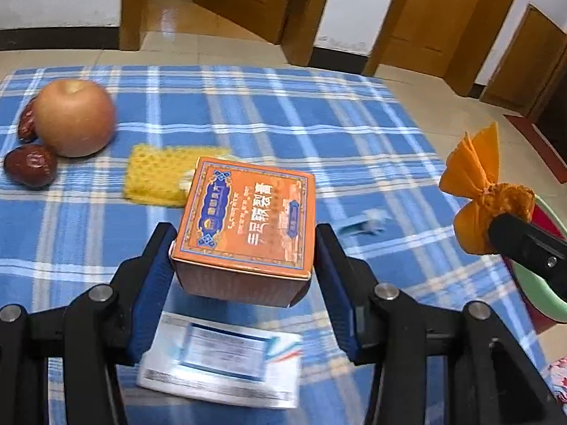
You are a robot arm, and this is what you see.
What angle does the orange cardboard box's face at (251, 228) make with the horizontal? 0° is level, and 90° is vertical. 10°
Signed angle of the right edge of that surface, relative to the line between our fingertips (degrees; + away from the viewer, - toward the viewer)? 4
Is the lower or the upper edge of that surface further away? upper
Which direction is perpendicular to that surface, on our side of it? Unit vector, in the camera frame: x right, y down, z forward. [0.18, -0.46, -0.87]
